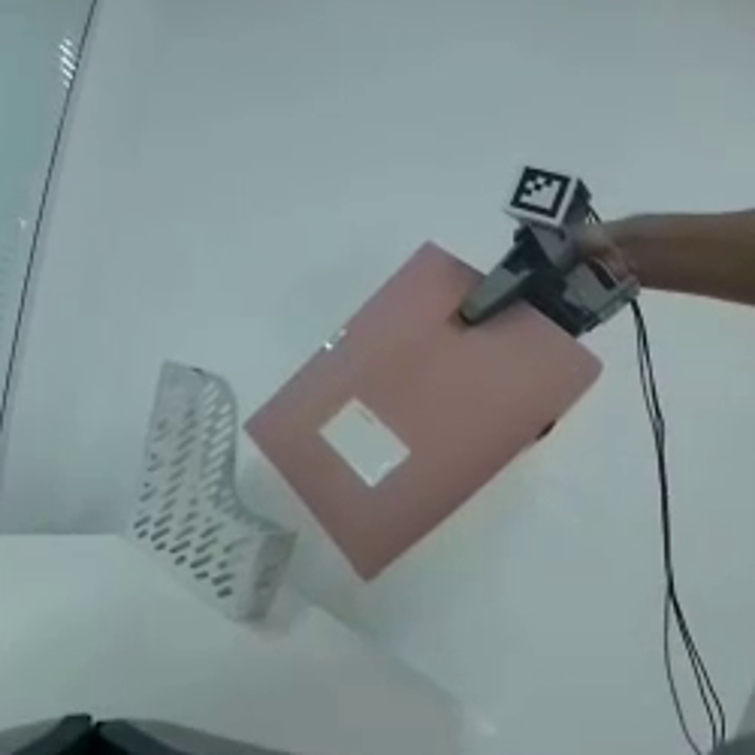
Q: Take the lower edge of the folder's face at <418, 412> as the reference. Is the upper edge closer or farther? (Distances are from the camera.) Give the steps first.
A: Normal (right, down, forward): x=-0.20, y=-0.36, z=-0.91
Result: Farther.
